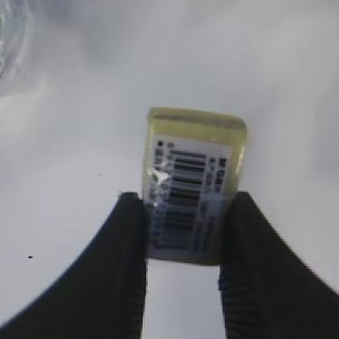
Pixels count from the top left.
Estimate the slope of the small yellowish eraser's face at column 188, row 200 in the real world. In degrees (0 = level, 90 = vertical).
7 degrees

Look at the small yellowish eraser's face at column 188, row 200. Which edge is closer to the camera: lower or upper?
upper

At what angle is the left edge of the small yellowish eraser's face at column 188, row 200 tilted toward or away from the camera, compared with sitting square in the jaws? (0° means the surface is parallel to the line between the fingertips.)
3 degrees away

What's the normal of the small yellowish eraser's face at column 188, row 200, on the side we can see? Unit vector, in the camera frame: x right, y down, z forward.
(-0.06, 0.34, -0.94)

